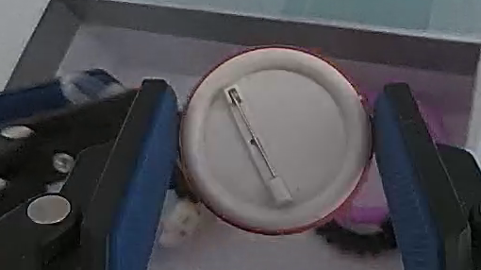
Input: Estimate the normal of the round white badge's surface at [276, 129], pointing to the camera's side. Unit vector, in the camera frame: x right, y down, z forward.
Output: [-0.13, -0.17, -0.98]
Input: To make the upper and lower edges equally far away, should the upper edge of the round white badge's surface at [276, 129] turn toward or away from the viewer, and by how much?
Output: Turn it toward the viewer by 10°.
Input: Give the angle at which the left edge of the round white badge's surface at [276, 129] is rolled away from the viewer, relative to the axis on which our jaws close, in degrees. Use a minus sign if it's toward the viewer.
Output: 4
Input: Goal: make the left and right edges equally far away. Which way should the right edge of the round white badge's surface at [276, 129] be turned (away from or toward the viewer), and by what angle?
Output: Turn it away from the viewer by 4°.
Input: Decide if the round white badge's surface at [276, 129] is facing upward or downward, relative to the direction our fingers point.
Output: Upward.
